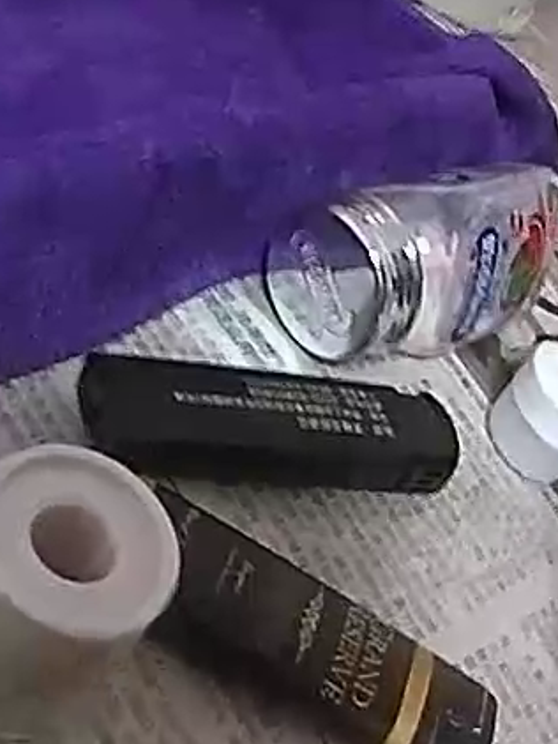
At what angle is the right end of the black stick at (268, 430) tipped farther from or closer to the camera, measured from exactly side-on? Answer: Farther by 33°
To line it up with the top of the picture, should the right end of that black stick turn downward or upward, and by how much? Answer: Turn it up by 6°
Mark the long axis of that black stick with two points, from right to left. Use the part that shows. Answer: (459, 451) and (74, 411)
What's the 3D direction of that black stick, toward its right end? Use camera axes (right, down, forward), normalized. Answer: x=0.84, y=0.09, z=0.54
